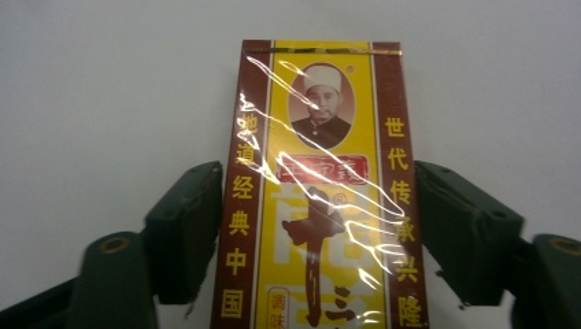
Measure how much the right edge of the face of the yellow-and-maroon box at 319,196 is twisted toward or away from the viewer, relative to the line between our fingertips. 1 degree toward.
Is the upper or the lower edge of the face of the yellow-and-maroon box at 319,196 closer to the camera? Lower.
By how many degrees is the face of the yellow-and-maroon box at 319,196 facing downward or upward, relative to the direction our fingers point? 36 degrees up.
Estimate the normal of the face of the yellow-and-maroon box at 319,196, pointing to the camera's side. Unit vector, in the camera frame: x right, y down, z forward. x=-0.01, y=-0.30, z=-0.95
